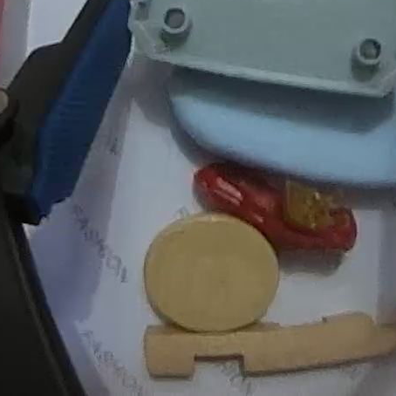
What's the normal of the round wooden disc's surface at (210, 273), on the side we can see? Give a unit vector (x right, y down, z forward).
(0.00, 0.05, -1.00)
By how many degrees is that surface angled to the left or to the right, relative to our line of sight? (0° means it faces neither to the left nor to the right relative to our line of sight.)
1 deg right.
